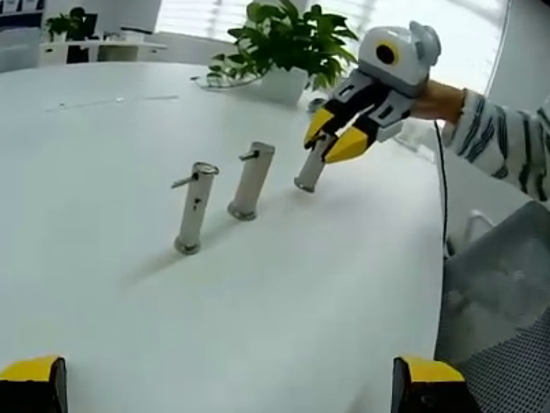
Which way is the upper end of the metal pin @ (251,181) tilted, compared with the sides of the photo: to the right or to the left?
Right.
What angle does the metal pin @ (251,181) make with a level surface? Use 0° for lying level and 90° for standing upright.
89 degrees.
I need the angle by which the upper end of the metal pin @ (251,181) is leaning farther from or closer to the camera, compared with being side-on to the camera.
Closer by 26 degrees.
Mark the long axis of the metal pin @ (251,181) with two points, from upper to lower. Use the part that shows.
(264,143) and (238,219)
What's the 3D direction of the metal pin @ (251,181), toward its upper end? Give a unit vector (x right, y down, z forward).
x=0.34, y=-0.81, z=-0.48
